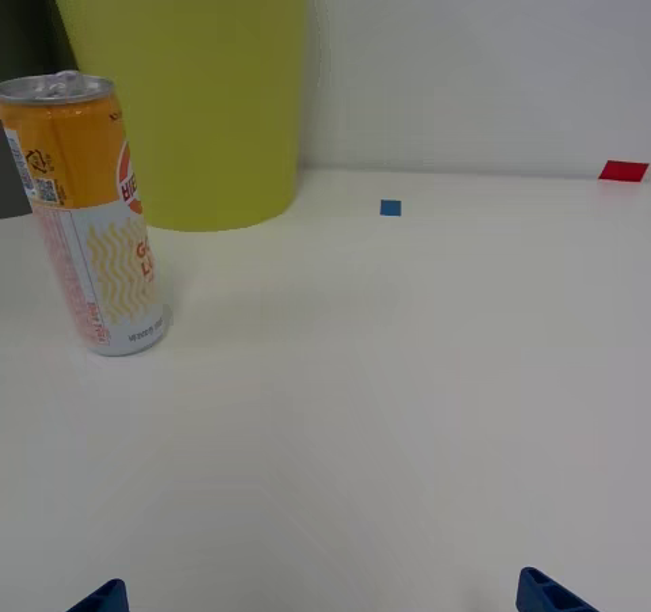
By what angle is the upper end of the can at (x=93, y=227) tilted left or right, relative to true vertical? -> 0 degrees
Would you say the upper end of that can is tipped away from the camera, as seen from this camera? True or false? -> False
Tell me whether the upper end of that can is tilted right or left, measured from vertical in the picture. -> Left
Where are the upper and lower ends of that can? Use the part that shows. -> (x=50, y=71) and (x=128, y=353)
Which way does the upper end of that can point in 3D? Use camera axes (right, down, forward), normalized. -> x=0.02, y=-0.86, z=-0.50
